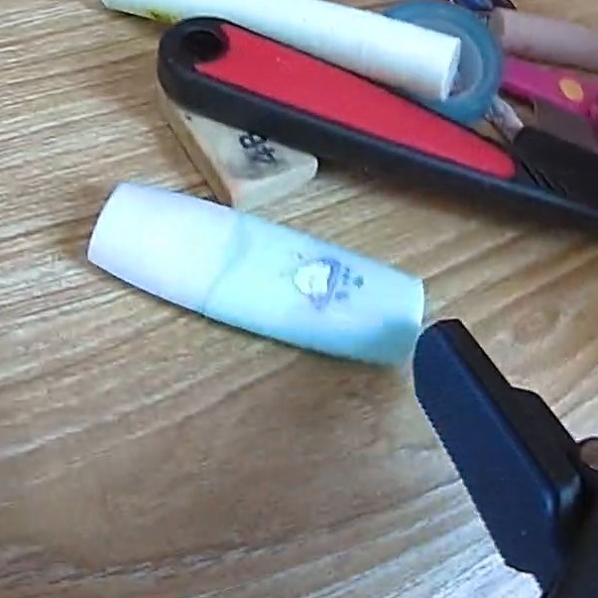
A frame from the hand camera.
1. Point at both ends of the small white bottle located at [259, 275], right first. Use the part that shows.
[420, 332] and [99, 214]
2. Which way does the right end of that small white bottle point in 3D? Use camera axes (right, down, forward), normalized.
[0.94, 0.35, 0.02]
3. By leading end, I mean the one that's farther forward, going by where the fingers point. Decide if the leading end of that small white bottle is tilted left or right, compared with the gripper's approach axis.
left
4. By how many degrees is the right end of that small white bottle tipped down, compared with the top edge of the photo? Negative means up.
20
